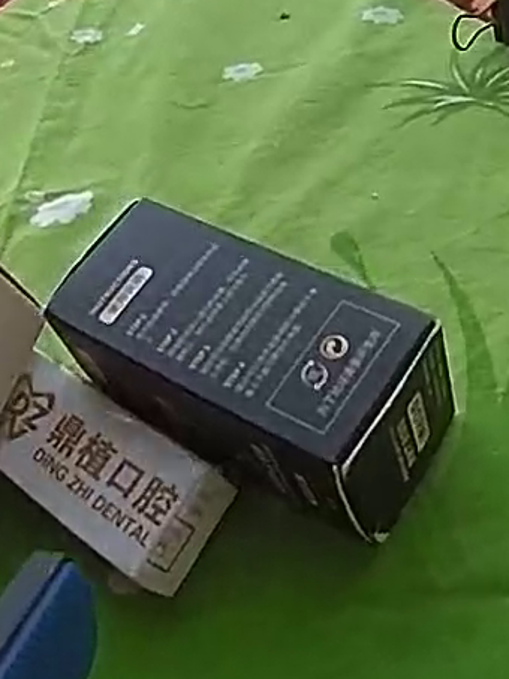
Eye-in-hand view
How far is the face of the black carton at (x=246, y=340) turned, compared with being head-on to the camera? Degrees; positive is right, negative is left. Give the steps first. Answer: Normal (right, down, forward): [-0.26, -0.55, -0.80]
Result: -18
